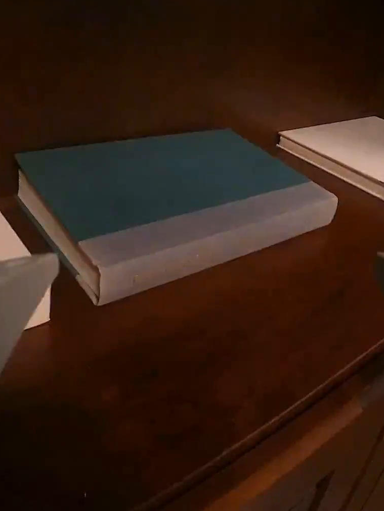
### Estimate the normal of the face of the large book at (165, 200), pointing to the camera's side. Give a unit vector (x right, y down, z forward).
(0.17, -0.79, -0.59)

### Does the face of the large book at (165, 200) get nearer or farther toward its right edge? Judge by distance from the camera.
Farther.

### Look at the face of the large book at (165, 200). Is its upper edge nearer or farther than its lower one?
Farther.

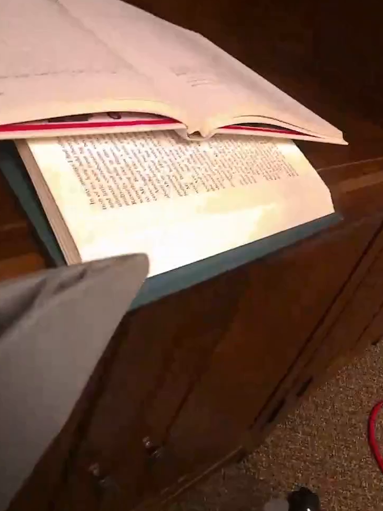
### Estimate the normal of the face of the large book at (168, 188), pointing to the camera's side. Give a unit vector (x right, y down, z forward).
(0.50, -0.54, -0.68)

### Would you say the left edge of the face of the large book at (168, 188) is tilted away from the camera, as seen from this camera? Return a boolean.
False

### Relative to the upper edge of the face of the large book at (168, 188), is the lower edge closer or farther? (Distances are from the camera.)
Closer.

